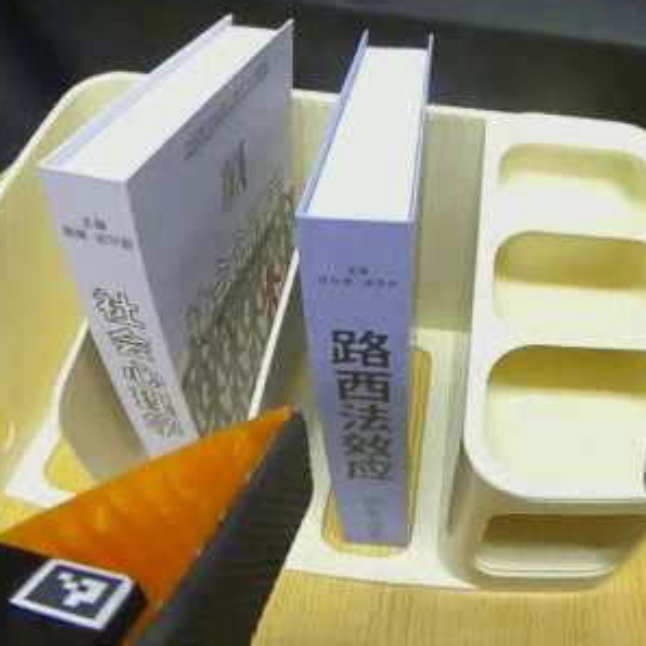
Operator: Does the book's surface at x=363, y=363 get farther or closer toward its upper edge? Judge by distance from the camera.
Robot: closer
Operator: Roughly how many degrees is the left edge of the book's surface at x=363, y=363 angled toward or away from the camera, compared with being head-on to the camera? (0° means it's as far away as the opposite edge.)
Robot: away by 7 deg
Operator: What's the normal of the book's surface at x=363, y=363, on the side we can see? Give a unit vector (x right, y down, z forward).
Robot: x=-0.14, y=0.71, z=-0.69
